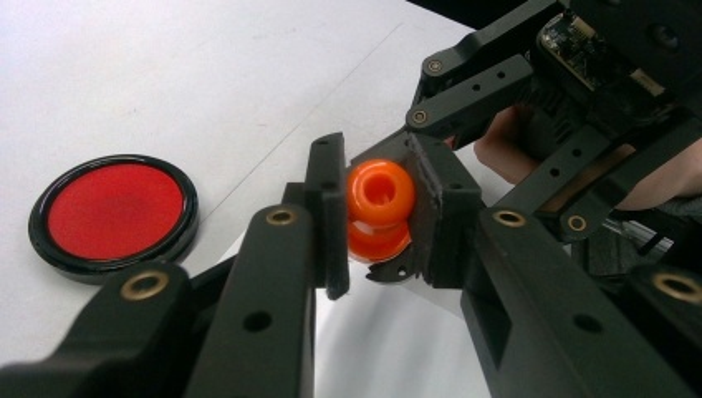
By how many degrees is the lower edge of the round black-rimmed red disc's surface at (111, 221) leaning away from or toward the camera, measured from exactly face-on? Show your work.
Normal (right, down, forward): [0.23, -0.61, -0.76]
Result: 35 degrees toward the camera
